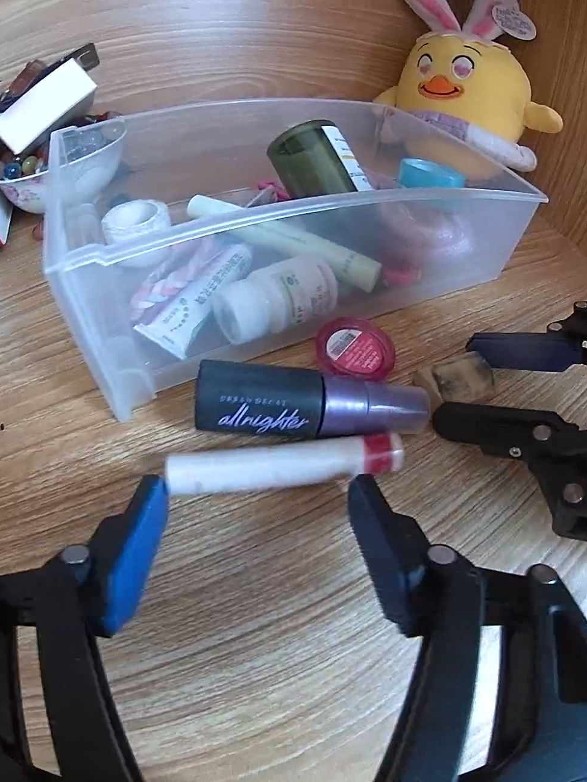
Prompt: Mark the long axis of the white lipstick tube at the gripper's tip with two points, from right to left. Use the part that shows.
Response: (x=403, y=449) and (x=165, y=478)

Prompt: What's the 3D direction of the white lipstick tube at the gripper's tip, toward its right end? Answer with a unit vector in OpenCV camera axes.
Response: (0.98, -0.09, 0.19)

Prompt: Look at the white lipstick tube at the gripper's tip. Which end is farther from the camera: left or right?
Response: the right end

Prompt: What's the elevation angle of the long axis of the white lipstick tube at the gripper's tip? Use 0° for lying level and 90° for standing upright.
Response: 1 deg

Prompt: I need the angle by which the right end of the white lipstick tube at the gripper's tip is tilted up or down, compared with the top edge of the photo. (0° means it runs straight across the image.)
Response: 7 deg up

